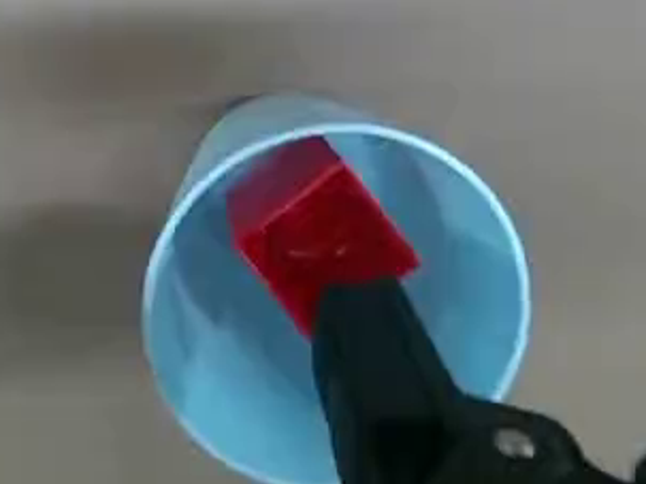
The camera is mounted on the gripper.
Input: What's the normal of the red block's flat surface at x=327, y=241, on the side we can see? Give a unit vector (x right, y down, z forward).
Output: [0.17, 0.25, -0.95]
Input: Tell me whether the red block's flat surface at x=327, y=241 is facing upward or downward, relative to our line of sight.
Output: Down
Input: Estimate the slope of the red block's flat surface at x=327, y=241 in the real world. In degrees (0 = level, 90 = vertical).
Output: 6 degrees
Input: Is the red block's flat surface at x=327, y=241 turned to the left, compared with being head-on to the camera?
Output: No
